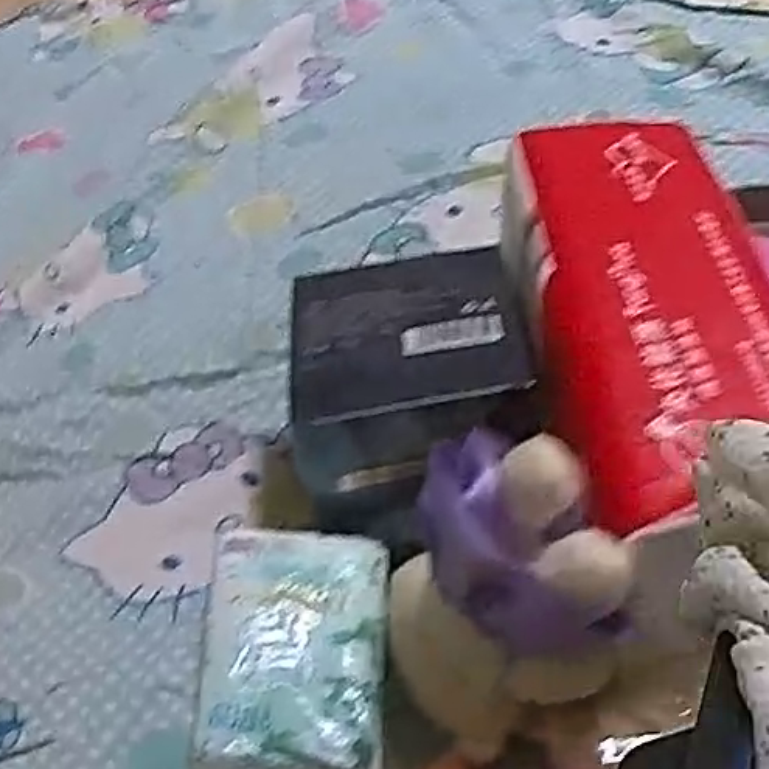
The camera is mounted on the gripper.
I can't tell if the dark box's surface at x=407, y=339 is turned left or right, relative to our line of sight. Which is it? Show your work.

Normal (right, down, forward): x=-0.15, y=-0.72, z=-0.68
Result: Left.

